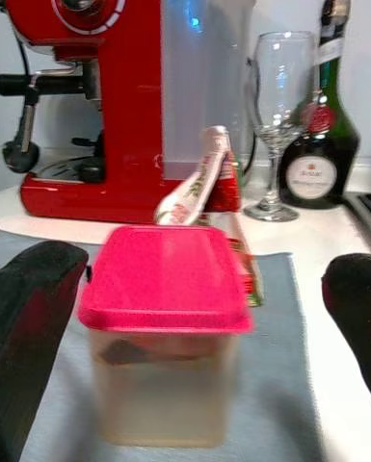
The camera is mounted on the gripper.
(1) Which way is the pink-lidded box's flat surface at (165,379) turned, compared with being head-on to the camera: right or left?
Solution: Left
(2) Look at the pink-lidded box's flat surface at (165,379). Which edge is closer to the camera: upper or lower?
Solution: Upper
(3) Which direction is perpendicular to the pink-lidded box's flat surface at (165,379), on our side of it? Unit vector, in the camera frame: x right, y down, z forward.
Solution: (-0.08, 0.41, -0.91)
